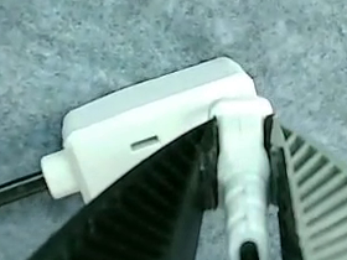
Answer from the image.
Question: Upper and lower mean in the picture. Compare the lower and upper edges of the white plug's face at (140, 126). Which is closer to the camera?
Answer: Upper

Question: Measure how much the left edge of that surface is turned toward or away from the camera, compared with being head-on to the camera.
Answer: 2° toward

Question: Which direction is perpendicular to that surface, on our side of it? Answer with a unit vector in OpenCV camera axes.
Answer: [0.08, 0.32, -0.95]

